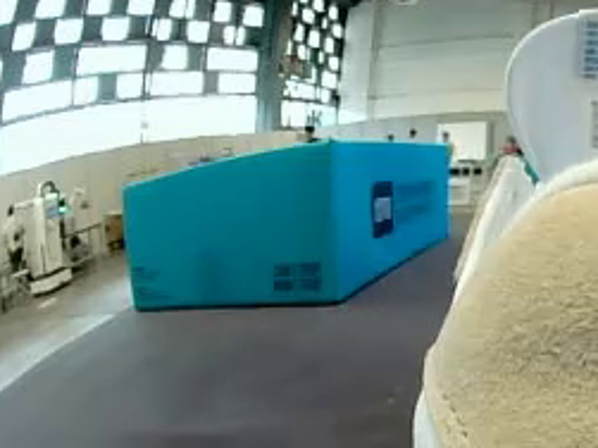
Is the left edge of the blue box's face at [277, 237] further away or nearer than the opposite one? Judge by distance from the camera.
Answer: further away
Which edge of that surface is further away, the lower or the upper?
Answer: lower
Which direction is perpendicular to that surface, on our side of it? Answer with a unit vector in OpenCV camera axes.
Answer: x=-0.52, y=0.15, z=-0.84
